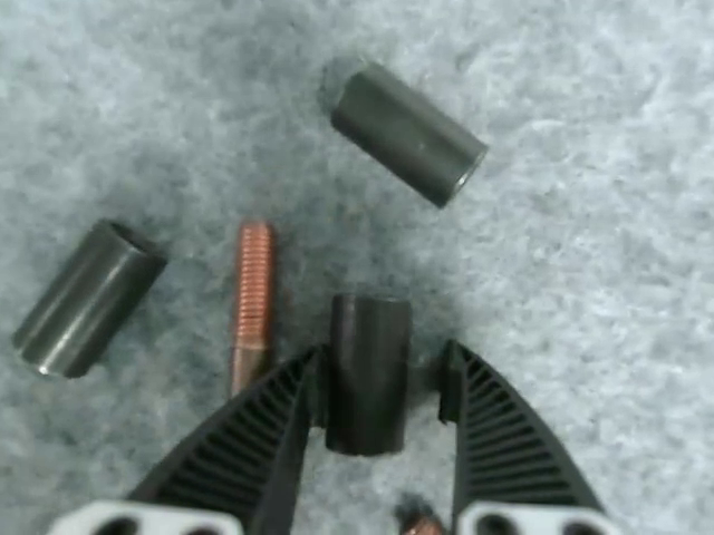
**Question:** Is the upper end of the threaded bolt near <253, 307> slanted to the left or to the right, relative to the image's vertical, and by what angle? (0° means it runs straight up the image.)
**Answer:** 3 deg right

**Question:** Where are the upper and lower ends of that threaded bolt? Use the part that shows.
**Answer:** <258, 221> and <248, 396>

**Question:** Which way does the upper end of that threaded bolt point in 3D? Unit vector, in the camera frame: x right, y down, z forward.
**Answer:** (0.03, -0.99, 0.13)

